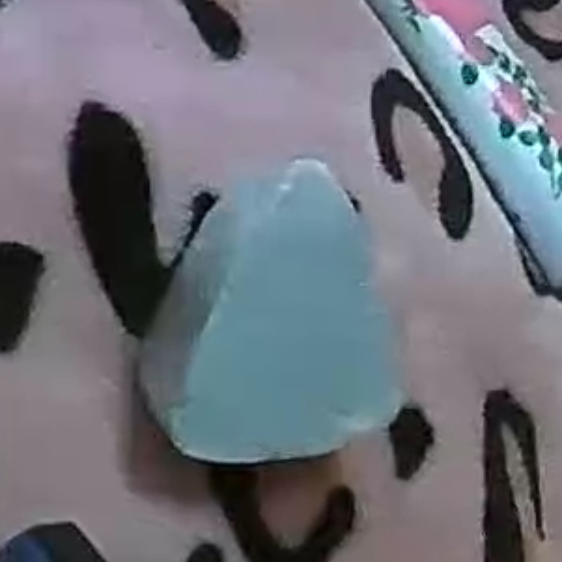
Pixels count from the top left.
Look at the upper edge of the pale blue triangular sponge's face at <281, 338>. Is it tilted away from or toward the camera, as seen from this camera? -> Toward
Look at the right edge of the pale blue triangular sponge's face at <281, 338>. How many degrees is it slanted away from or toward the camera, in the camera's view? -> Away by 37 deg
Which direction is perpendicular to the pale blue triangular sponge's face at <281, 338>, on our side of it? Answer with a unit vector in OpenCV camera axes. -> [0.60, 0.10, -0.80]
